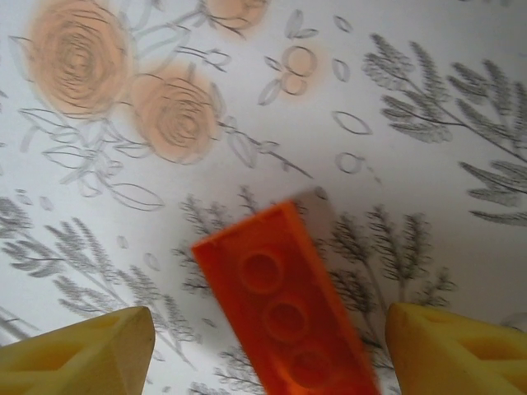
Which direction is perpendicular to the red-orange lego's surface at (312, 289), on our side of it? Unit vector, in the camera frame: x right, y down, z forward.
[-0.20, 0.12, -0.97]
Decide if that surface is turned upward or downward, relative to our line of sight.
Down
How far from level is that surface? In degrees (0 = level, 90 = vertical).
3°
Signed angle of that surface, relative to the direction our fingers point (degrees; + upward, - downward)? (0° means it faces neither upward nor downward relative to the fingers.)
18
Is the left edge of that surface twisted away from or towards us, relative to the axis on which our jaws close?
Away
